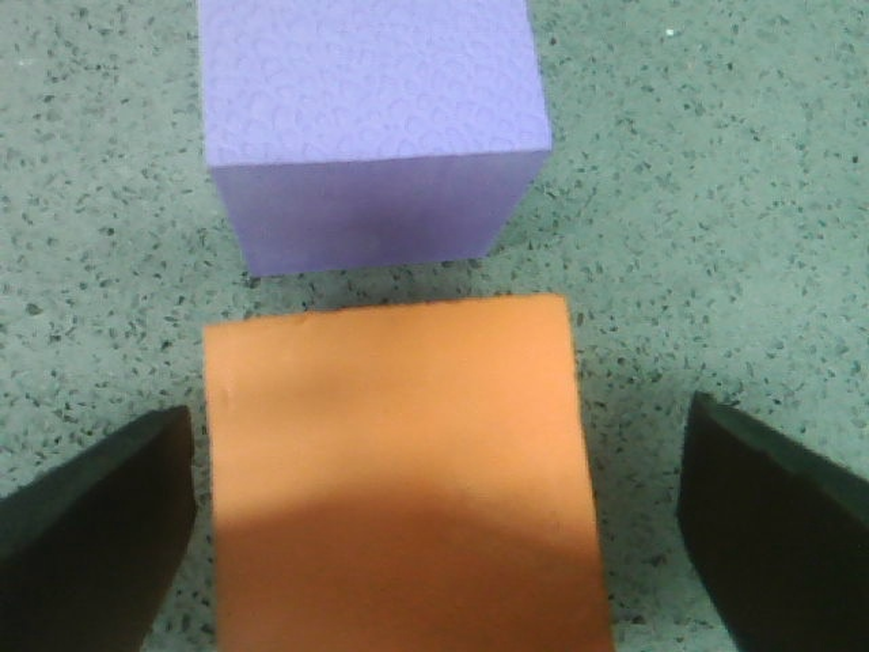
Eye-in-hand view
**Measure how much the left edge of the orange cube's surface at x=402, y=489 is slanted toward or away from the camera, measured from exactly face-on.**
4 degrees toward.

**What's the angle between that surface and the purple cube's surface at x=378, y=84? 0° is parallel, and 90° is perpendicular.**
1 degree.

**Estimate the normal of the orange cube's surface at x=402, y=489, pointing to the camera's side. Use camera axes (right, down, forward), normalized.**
(0.11, -0.25, -0.96)

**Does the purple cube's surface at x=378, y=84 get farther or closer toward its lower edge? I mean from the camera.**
Closer.

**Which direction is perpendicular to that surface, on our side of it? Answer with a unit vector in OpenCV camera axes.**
(0.12, -0.23, -0.97)

